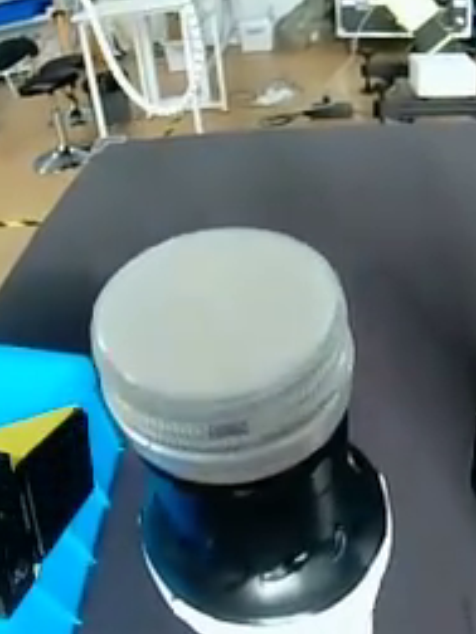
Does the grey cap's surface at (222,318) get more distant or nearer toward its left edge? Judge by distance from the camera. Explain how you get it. Normal (right, down, forward): [-0.15, -0.68, -0.72]
Result: more distant
